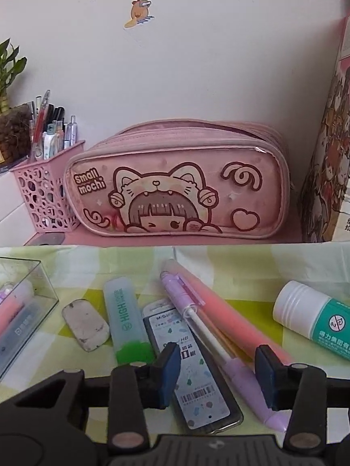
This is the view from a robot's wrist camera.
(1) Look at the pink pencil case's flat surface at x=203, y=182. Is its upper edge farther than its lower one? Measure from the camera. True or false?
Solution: False
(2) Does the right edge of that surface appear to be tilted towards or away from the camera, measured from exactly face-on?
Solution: Towards
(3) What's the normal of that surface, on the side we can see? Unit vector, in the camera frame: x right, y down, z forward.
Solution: [-0.23, 0.46, -0.86]
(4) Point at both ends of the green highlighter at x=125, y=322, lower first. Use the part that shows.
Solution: x=137, y=365 and x=115, y=278
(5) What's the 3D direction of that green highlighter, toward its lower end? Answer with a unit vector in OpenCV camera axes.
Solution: [0.27, 0.44, -0.86]
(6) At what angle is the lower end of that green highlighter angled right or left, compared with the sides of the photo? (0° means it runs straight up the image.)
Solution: Right by 14°
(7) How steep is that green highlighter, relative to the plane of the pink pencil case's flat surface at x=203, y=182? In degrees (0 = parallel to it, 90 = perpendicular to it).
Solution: 61°
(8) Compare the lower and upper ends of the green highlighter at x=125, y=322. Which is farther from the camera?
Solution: Upper
